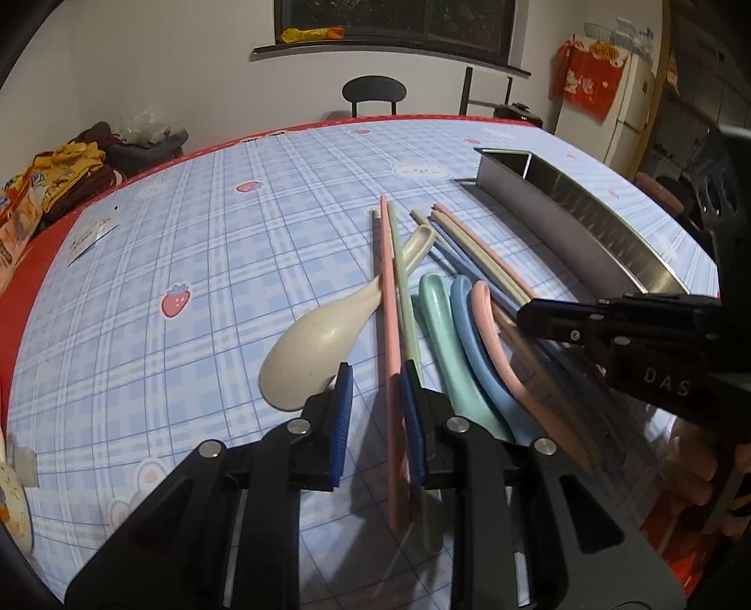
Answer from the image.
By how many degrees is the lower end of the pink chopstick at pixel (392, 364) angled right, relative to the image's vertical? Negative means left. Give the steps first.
Ends: lower (398, 531); upper (383, 195)
Result: 3
